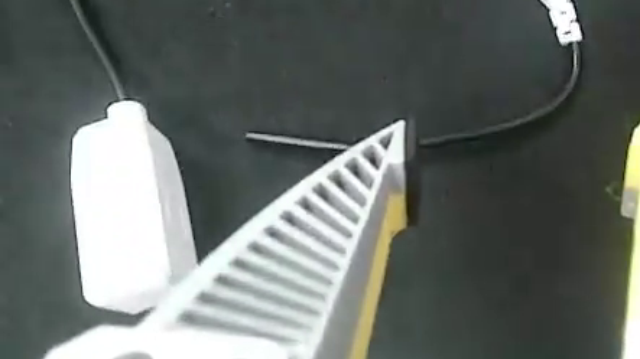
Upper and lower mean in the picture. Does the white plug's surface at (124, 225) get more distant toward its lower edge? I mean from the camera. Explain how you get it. Normal (right, down, forward): x=-0.07, y=-0.29, z=-0.95
Result: no
